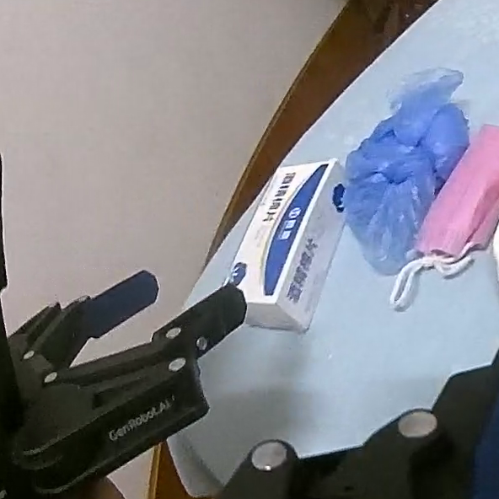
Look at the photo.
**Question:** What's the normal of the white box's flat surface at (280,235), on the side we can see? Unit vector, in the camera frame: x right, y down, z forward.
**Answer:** [-0.61, -0.57, -0.55]

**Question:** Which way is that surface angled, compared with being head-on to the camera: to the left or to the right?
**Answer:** to the left

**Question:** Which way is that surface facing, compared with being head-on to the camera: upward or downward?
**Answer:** upward

